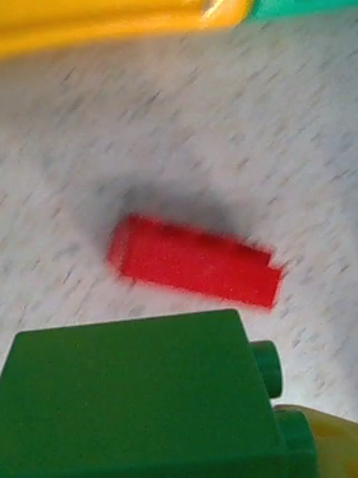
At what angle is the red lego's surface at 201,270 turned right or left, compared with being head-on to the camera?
right by 20 deg
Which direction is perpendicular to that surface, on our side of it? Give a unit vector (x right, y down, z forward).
x=0.30, y=0.09, z=-0.95
